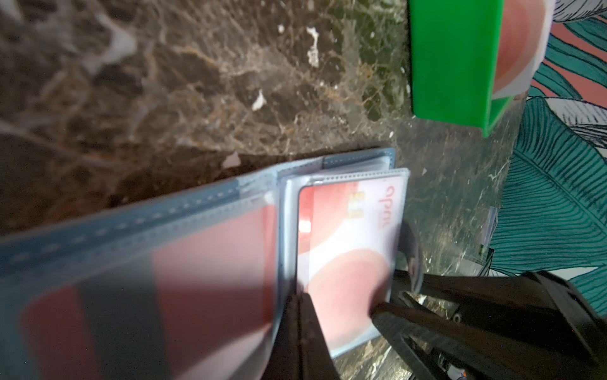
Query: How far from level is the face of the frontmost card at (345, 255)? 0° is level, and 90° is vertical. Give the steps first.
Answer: Normal (right, down, forward): (0.39, 0.23, -0.89)
Up: (0.65, 0.22, -0.73)
Result: 17°.
